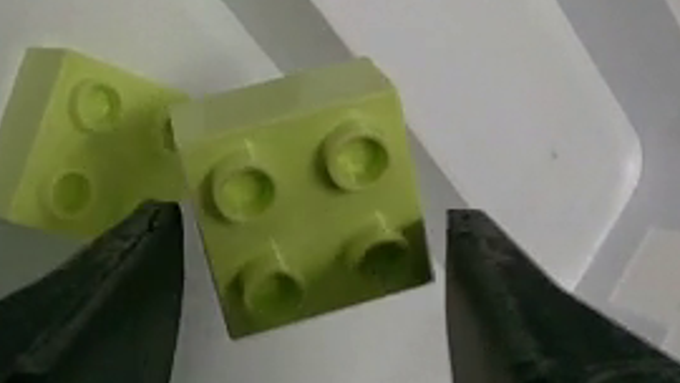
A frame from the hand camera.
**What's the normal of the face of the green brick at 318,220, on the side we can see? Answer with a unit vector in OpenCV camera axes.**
[0.18, 0.23, -0.96]

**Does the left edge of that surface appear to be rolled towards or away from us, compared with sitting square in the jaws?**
Towards

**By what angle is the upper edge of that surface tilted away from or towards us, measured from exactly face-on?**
15 deg towards

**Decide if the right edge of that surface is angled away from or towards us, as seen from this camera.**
Away

